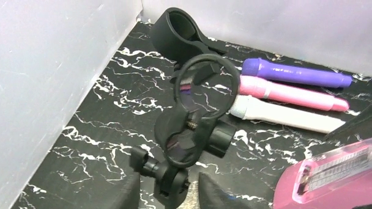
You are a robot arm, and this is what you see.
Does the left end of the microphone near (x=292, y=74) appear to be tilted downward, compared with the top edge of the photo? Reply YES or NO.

NO

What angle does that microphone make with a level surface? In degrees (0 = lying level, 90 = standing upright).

5°

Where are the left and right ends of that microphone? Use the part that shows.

(x=242, y=66) and (x=351, y=83)

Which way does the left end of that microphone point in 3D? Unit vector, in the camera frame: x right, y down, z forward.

(-0.99, -0.15, -0.03)

